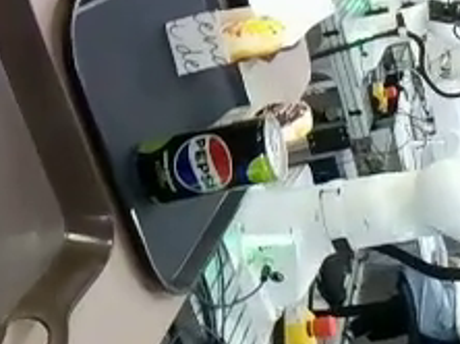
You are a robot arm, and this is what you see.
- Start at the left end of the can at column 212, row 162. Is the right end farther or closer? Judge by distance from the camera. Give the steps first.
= Ends: right column 286, row 146; left column 139, row 179
Axis, left to right (right, down, forward): x=0.93, y=-0.20, z=-0.32
Result: closer
